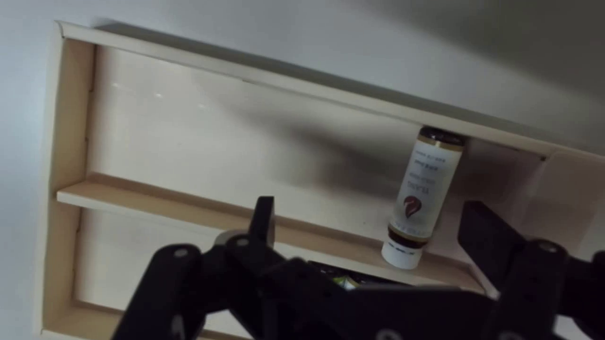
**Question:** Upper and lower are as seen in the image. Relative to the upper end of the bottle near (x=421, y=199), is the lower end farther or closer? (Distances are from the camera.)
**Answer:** farther

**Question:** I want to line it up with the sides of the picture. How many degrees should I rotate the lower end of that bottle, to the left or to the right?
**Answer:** turn it 18 deg right

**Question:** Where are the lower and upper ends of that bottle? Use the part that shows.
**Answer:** (x=399, y=267) and (x=443, y=130)

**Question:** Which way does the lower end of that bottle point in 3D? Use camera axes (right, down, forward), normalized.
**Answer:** x=-0.20, y=0.94, z=0.27

